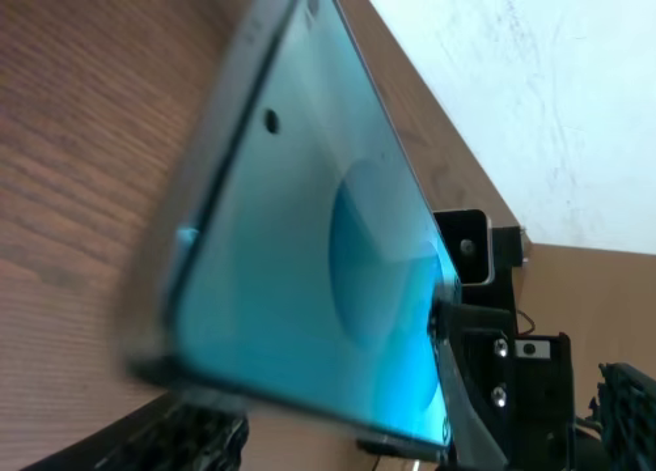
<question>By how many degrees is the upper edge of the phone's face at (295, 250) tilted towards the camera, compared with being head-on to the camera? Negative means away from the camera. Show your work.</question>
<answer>Normal (right, down, forward): x=0.87, y=-0.01, z=-0.49
Result: 1</answer>
